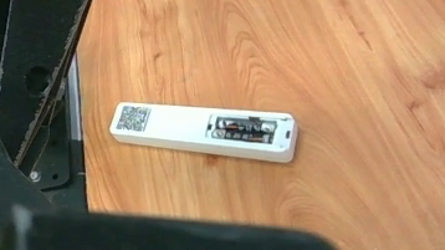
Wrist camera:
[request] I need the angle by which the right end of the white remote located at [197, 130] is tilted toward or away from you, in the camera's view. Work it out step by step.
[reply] Ends: right [296, 141]; left [111, 120]
Axis, left to right (right, down, forward): [0.95, 0.09, -0.31]
Result: 20 degrees toward me
